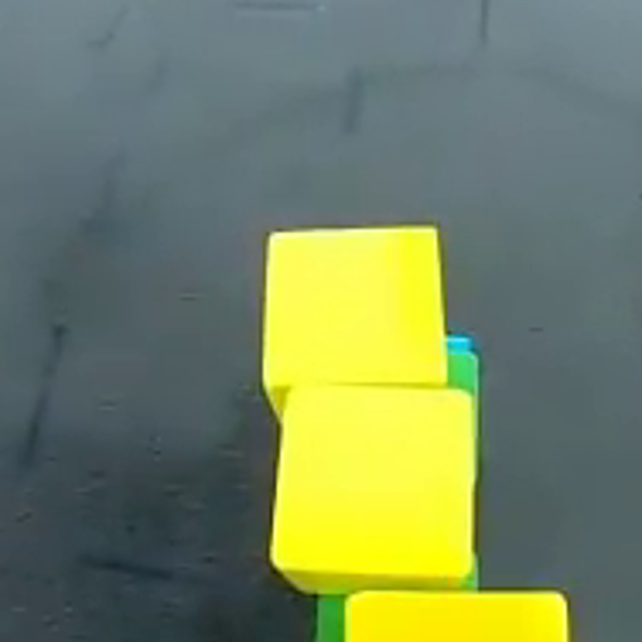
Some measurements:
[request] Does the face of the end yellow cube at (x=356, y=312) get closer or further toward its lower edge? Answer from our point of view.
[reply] Closer.
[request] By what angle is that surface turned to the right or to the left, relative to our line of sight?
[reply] Left by 2°.
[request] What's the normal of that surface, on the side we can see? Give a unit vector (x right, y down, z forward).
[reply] x=-0.07, y=-0.45, z=-0.89
